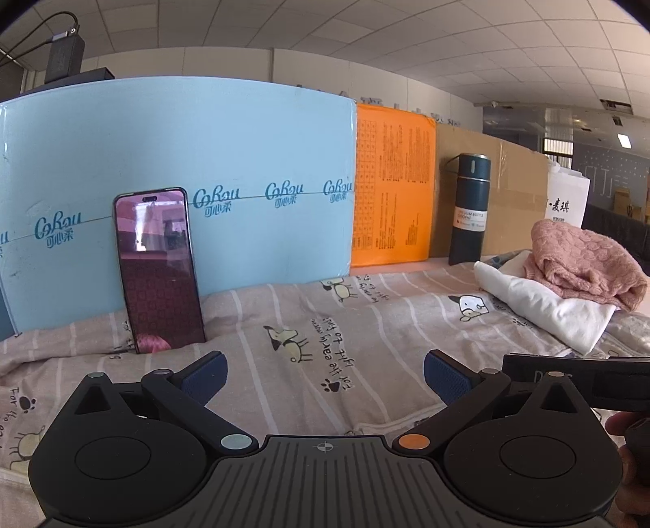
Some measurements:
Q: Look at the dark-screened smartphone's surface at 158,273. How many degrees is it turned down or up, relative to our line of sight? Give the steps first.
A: Normal (right, down, forward): x=0.54, y=0.01, z=-0.84
Result: down by 2 deg
